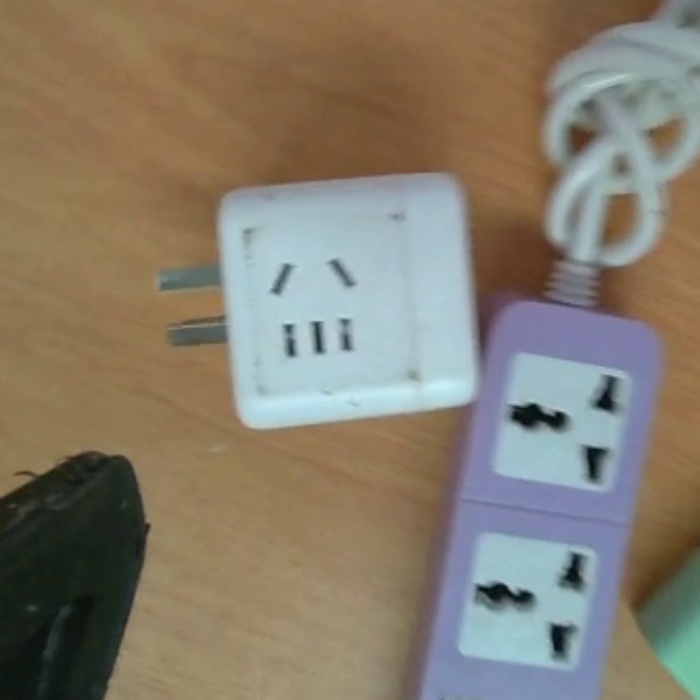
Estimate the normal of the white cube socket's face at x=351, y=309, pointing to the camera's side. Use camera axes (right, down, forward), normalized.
x=0.00, y=0.13, z=-0.99
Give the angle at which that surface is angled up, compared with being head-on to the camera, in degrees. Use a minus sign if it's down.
-4
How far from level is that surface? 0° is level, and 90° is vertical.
1 degree
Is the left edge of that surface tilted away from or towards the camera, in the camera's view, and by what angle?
0 degrees
